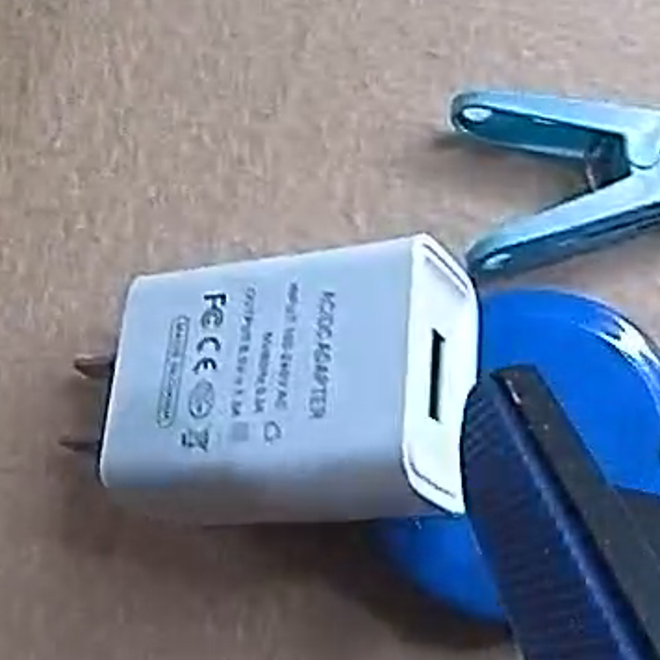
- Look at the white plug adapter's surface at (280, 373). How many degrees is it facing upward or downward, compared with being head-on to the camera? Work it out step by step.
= Normal (right, down, forward): [-0.43, -0.37, -0.82]
Result: 23 degrees up
